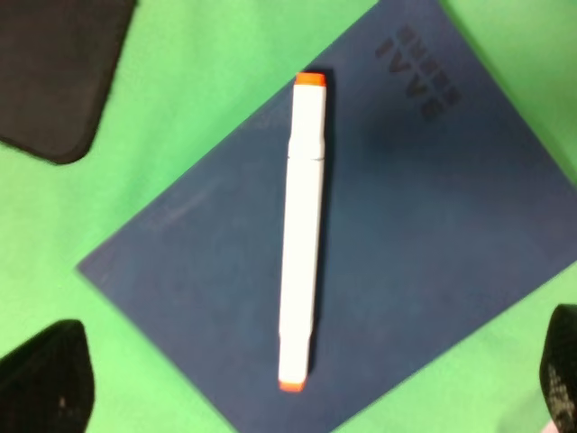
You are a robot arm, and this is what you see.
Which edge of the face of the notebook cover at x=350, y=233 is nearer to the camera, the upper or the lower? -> upper
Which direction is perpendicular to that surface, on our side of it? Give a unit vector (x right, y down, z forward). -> (-0.06, 0.23, -0.97)
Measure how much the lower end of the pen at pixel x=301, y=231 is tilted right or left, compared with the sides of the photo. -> 4 degrees left
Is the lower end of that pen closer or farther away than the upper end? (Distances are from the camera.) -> farther away
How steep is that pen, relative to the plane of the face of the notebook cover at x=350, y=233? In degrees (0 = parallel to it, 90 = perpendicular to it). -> 0 degrees
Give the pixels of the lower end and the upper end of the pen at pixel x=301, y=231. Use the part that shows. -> x=292, y=392 and x=311, y=72
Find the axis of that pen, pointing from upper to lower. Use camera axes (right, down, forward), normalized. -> (-0.05, 0.97, 0.23)
